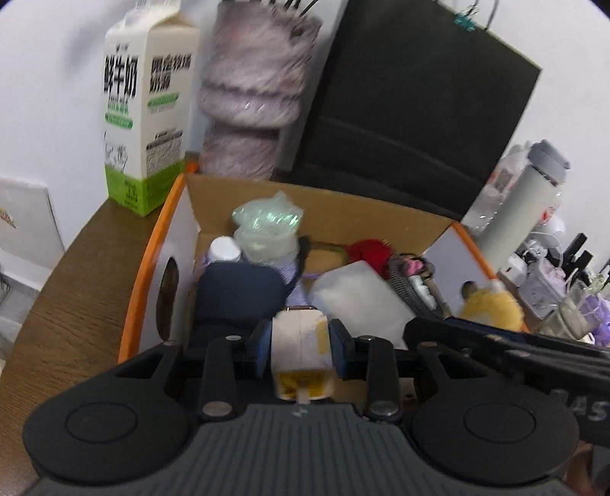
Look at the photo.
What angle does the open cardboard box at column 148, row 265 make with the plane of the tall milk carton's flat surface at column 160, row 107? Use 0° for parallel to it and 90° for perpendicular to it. 31 deg
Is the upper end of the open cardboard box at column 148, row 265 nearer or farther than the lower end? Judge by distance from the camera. Farther
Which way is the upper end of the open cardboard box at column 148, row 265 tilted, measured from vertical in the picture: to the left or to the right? Right
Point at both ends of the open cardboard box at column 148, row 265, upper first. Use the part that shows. column 185, row 169 and column 124, row 365
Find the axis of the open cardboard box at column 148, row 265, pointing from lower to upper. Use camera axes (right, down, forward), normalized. (-0.14, -0.68, 0.72)
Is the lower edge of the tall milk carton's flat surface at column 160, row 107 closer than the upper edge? No
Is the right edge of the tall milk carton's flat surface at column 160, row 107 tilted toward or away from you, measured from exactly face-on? Away
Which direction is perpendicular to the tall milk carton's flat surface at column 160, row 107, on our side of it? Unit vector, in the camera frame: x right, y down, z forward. (0.89, 0.44, -0.13)
